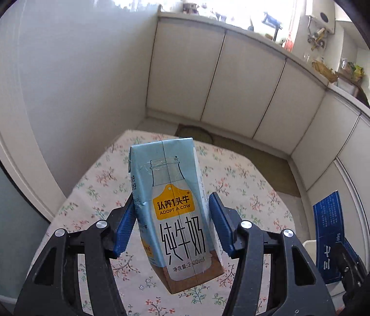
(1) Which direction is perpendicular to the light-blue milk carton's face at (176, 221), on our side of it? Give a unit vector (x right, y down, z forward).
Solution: (0.28, -0.27, -0.92)
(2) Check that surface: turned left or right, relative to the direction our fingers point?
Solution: Right.
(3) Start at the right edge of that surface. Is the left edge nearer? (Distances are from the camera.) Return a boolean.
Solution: True
